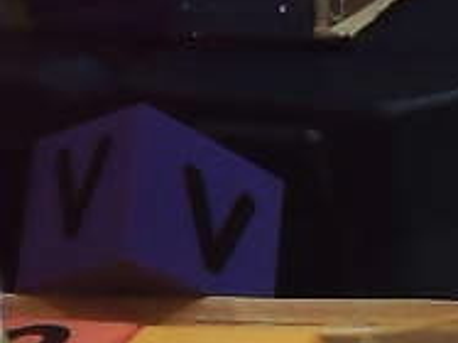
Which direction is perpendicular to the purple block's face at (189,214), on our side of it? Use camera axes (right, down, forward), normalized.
(0.66, -0.20, -0.73)
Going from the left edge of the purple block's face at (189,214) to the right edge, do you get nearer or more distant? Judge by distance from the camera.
More distant
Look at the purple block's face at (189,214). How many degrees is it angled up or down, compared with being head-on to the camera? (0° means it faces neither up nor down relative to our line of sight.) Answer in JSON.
{"direction": "up", "degrees": 14}
